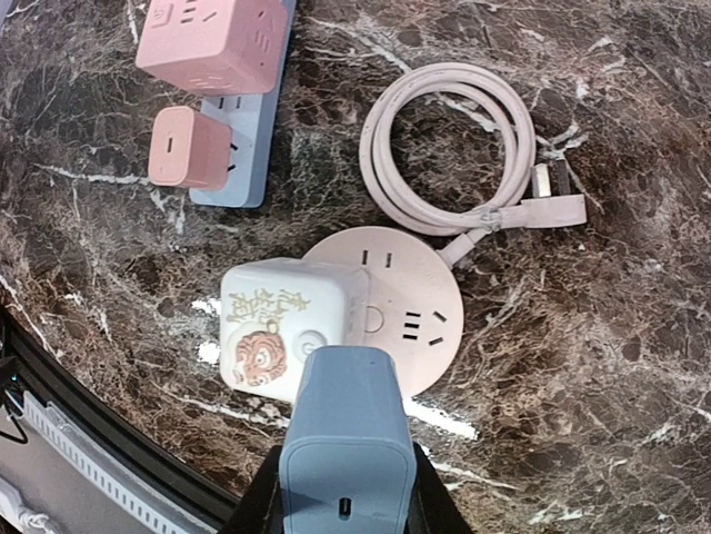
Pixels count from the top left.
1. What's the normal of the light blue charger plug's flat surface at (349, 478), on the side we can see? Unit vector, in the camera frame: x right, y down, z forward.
x=0.02, y=0.17, z=-0.98
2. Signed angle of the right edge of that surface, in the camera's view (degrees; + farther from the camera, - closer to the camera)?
0
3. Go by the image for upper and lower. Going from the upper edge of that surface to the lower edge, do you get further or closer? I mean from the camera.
further
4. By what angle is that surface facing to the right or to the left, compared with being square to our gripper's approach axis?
0 degrees
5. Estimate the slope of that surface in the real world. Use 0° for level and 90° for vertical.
13 degrees
